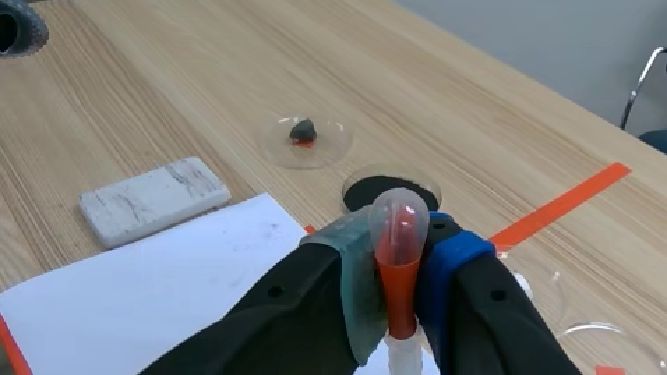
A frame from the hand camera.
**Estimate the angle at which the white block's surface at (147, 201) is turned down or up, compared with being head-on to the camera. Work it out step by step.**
Normal (right, down, forward): [-0.01, -0.76, -0.64]
Result: up by 50°

